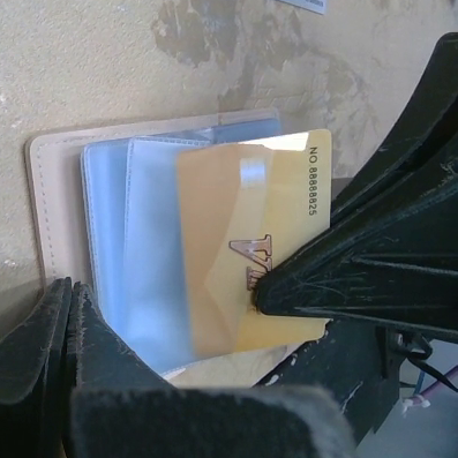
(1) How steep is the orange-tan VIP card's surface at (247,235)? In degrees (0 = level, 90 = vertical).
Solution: 38°
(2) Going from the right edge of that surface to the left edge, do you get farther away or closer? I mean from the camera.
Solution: closer
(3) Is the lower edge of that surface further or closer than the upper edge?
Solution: further
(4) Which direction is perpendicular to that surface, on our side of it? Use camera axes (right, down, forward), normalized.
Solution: (0.35, 0.35, -0.87)
